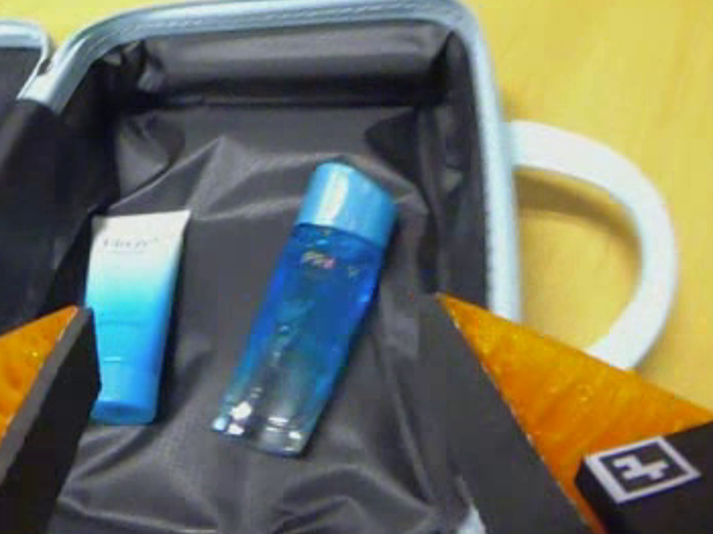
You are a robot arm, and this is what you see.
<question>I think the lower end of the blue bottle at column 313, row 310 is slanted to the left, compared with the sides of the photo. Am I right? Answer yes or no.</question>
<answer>yes</answer>
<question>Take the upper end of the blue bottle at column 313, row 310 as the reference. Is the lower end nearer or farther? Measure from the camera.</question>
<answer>nearer</answer>
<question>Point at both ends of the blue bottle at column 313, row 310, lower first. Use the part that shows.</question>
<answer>column 257, row 449 and column 363, row 168</answer>
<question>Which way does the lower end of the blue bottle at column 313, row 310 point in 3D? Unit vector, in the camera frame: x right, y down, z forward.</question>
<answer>(-0.25, 0.91, -0.33)</answer>
